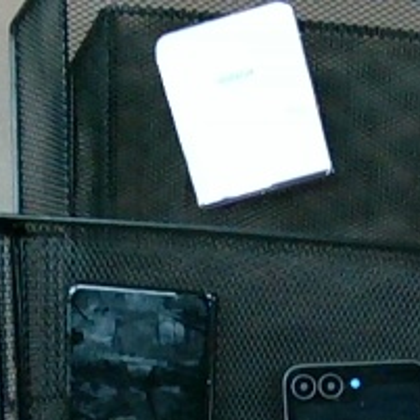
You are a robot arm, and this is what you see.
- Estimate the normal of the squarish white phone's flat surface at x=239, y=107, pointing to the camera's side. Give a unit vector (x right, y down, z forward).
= x=-0.12, y=0.24, z=-0.96
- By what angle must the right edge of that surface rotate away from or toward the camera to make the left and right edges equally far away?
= turn it away from the camera by 5°
